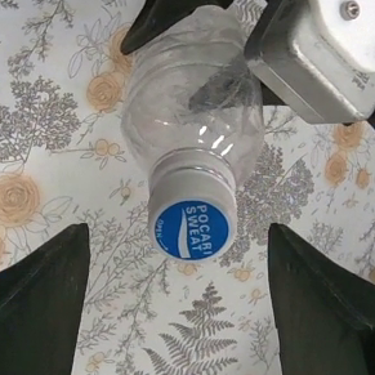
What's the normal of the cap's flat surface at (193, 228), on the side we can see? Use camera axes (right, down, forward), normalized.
[0.03, 0.48, -0.88]
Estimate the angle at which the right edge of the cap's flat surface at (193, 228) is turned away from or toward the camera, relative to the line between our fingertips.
2 deg away
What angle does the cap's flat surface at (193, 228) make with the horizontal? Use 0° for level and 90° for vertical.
30 deg
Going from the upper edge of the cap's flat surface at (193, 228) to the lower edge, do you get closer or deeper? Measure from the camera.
deeper
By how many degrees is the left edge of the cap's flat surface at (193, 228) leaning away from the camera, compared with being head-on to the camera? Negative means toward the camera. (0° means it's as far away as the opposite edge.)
-3
